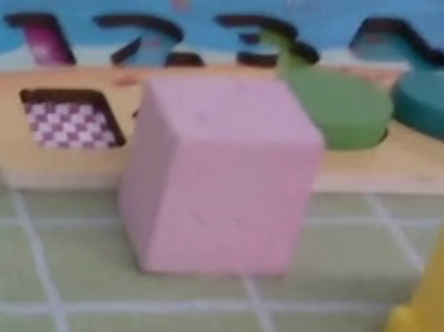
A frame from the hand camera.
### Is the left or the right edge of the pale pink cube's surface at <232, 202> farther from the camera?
the right edge

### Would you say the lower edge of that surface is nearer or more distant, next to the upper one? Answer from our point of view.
more distant

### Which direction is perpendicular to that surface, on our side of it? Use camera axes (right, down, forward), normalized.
x=0.26, y=0.50, z=-0.82

